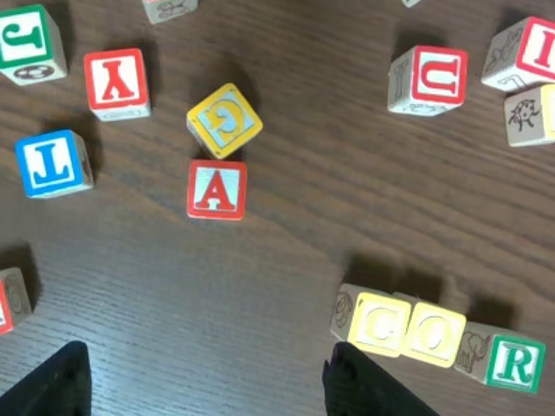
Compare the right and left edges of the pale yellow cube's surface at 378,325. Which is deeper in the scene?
The right edge

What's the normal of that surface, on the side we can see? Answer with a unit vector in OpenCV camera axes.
x=0.18, y=-0.01, z=-0.98

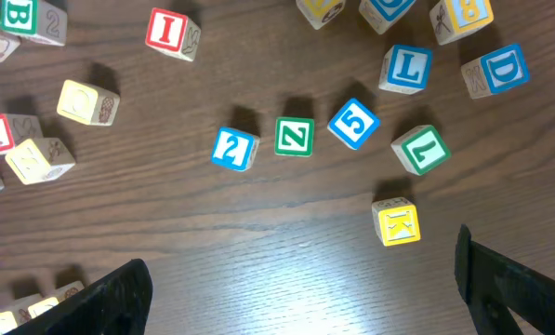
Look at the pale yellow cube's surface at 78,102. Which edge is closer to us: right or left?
The right edge

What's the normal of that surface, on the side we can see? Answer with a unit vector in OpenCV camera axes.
x=-0.09, y=0.12, z=-0.99

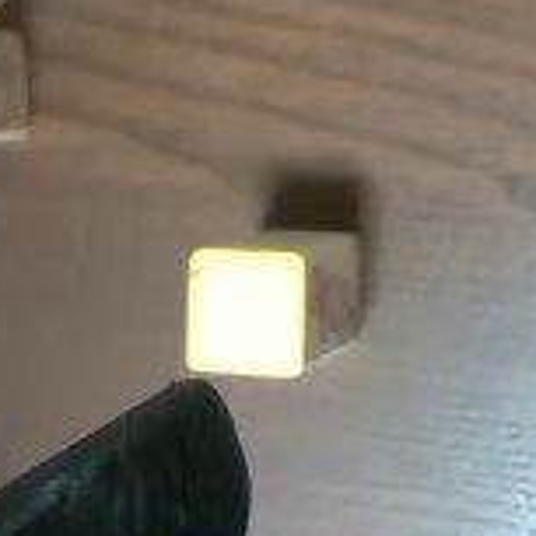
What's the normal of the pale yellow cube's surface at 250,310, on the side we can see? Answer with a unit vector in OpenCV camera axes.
x=-0.50, y=0.16, z=-0.85

